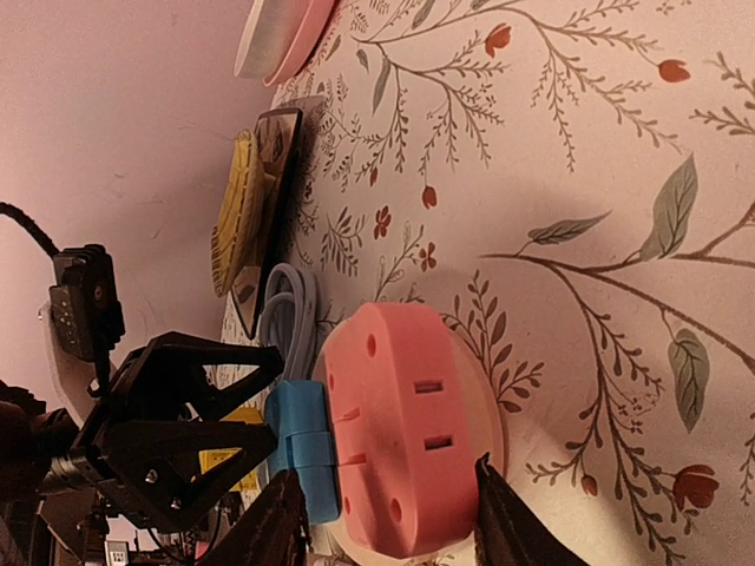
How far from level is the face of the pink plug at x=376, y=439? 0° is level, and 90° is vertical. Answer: 5 degrees.
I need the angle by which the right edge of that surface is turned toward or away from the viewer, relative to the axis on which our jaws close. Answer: Toward by 63 degrees.
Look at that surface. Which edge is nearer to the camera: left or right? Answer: Right.
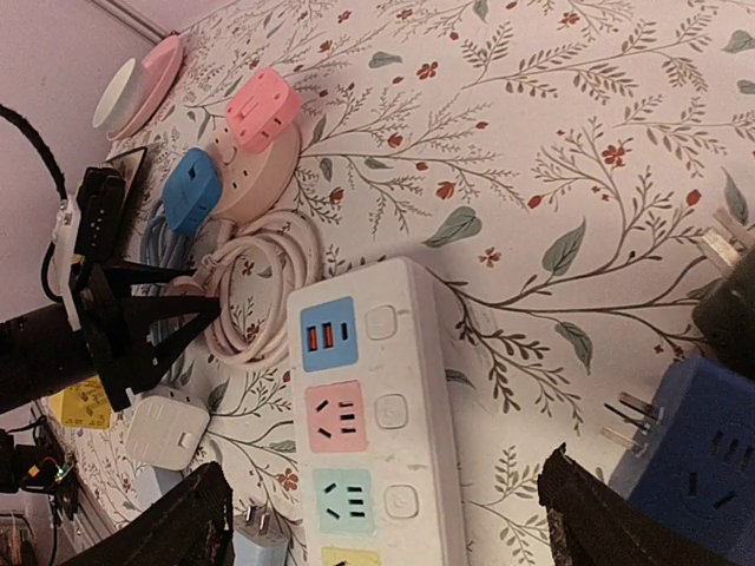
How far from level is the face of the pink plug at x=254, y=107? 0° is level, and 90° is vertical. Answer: 5 degrees.
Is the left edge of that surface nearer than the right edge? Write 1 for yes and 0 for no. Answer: 0
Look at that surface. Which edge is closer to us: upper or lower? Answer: Lower.
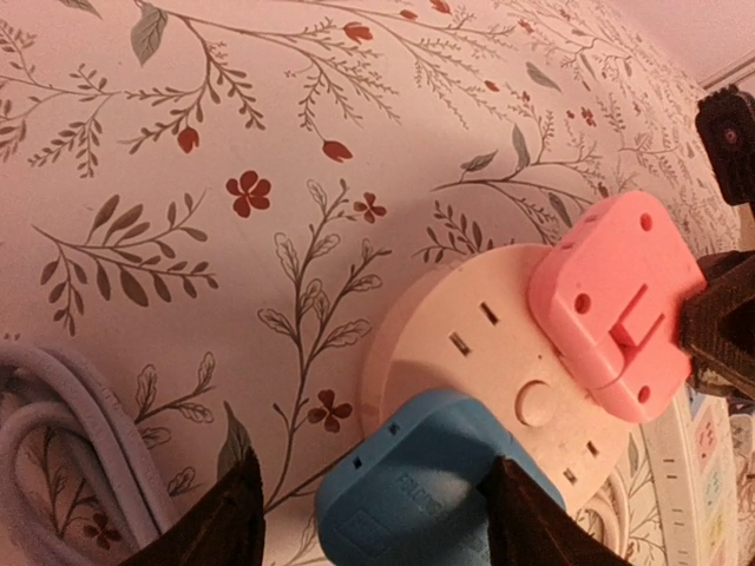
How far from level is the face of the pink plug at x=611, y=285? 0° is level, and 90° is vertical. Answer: 21 degrees.
